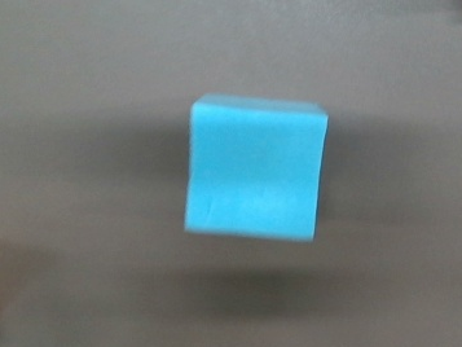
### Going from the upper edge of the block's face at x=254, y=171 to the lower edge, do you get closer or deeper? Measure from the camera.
Deeper

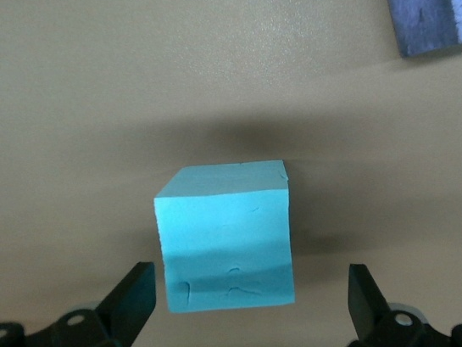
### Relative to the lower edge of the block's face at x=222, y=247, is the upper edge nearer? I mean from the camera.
Yes

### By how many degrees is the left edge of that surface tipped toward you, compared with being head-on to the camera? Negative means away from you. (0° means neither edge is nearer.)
-6

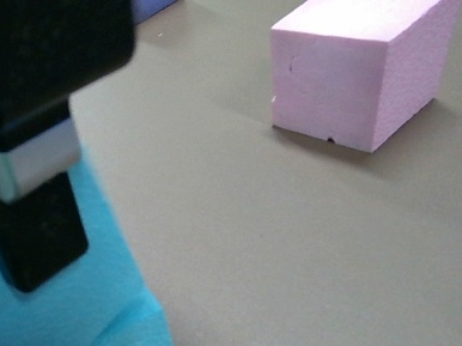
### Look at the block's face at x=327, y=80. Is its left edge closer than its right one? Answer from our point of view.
No

